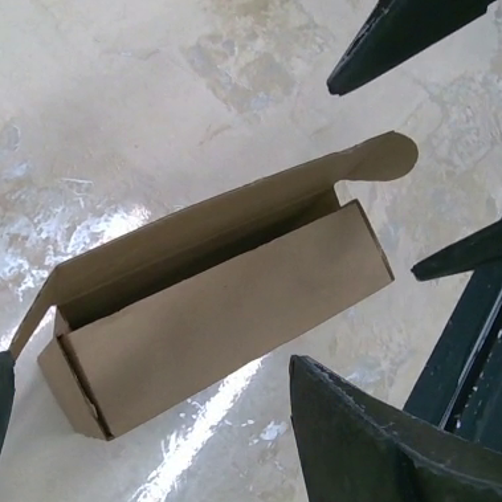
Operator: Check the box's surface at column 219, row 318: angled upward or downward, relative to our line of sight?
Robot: Upward
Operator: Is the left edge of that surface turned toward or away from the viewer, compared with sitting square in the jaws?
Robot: Toward the viewer
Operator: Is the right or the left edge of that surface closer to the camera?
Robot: The left edge
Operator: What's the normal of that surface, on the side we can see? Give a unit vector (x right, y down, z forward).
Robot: (0.45, -0.27, -0.85)
